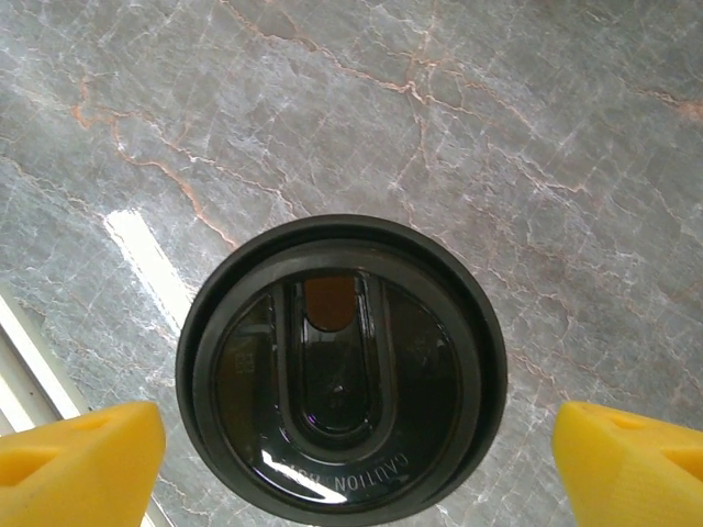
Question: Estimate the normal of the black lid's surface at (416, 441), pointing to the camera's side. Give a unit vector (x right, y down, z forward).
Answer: [-0.06, -0.05, -1.00]

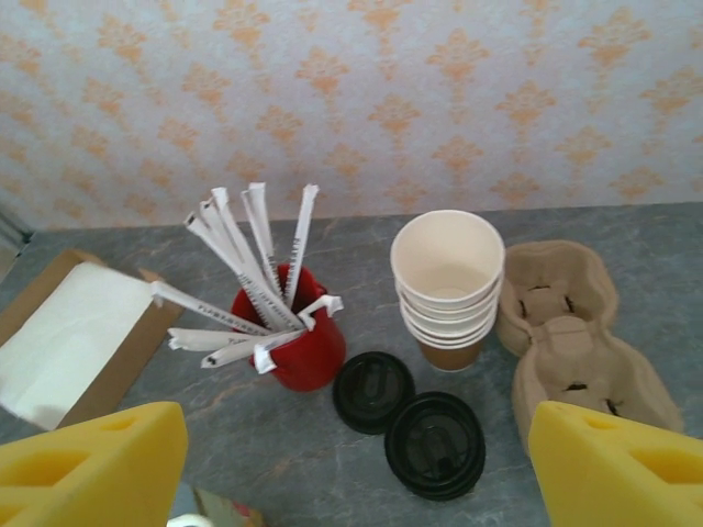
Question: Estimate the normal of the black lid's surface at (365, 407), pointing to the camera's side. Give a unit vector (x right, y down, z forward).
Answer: [-0.22, -0.58, -0.79]

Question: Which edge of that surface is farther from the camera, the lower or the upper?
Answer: the upper edge

